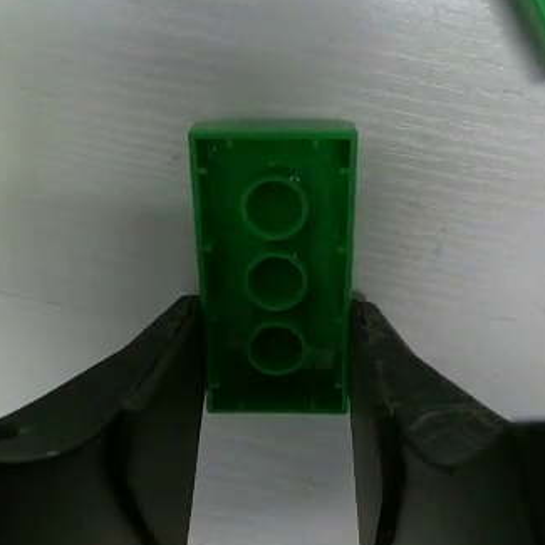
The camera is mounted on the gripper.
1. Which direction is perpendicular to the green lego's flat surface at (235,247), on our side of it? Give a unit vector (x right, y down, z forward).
[-0.05, 0.39, -0.92]
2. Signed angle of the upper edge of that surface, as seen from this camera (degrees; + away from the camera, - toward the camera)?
-21
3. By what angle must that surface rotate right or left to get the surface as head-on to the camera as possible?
Turn it 6° right
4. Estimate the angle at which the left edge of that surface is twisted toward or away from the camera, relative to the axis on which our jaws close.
0°
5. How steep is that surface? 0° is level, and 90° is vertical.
2°
